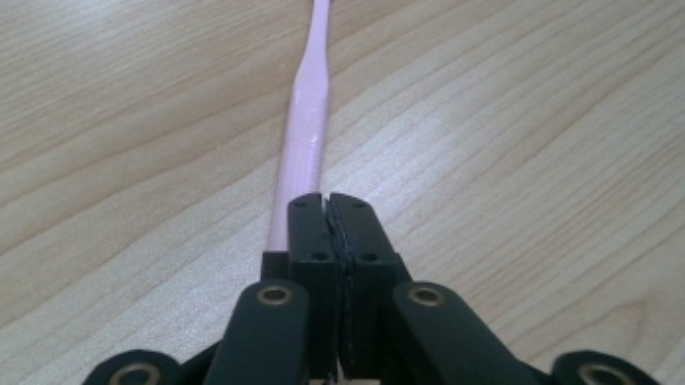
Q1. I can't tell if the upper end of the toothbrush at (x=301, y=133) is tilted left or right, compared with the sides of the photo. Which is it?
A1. Right

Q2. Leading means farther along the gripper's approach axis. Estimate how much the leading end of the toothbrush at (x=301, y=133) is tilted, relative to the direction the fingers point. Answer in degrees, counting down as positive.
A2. -49

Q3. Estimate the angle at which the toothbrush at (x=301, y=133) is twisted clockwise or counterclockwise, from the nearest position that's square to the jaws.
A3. Clockwise by 12 deg

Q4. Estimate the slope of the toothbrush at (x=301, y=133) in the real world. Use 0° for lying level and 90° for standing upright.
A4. 1 deg

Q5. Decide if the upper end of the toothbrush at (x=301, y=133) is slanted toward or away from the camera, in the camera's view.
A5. Away

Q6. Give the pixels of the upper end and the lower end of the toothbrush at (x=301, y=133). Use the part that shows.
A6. (x=326, y=0) and (x=279, y=251)

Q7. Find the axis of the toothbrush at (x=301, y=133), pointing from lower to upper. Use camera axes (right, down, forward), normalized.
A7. (0.11, -0.86, 0.50)

